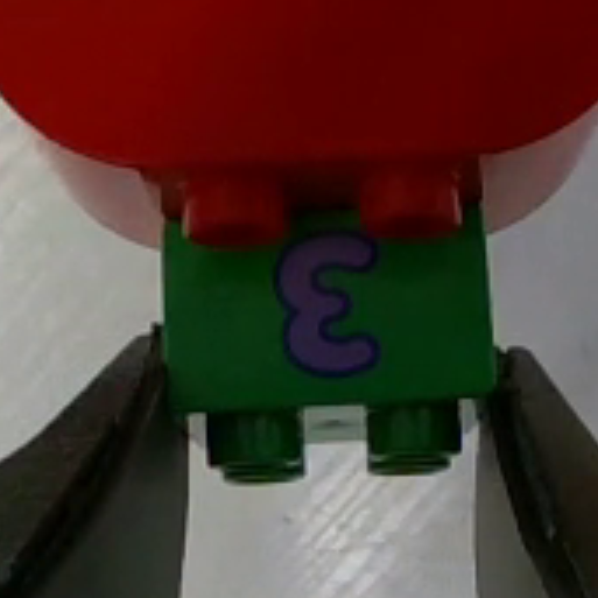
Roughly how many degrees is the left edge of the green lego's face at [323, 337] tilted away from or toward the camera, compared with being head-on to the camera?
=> Away by 2 deg
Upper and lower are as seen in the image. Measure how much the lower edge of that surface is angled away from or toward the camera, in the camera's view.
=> Toward by 4 deg
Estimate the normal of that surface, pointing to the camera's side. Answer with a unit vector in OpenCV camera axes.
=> [-0.05, -0.10, -0.99]
